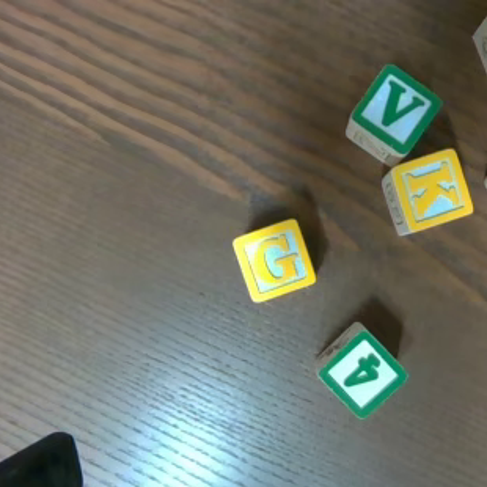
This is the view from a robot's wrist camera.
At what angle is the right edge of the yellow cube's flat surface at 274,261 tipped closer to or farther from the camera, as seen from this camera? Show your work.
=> Normal (right, down, forward): [-0.10, -0.03, -0.99]
Result: 3 deg closer
